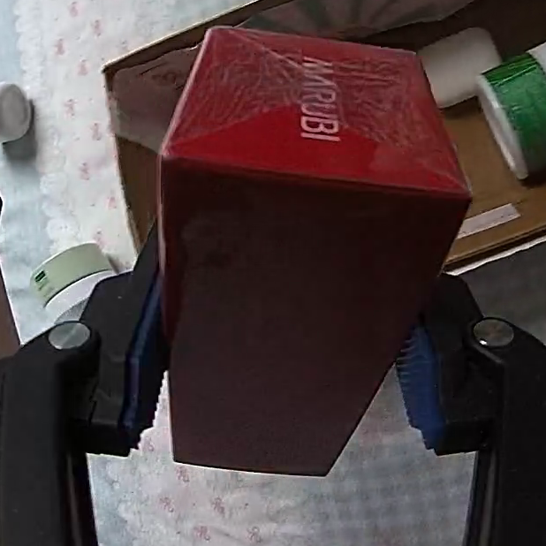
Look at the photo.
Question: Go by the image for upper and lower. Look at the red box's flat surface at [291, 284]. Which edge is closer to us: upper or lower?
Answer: the upper edge

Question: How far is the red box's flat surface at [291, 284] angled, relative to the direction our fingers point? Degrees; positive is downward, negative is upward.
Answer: 12

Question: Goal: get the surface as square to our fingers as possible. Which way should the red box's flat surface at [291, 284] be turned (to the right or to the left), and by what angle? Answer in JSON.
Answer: {"turn": "right", "degrees": 3}

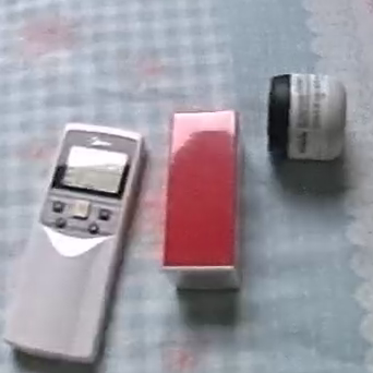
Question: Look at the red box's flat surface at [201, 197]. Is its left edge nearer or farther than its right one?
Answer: farther

